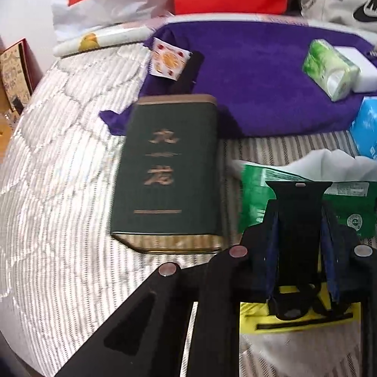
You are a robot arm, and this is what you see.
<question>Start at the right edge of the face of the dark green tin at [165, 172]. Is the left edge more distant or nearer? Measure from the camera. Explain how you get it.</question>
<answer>Normal (right, down, forward): [-0.17, -0.43, -0.88]
Result: more distant</answer>
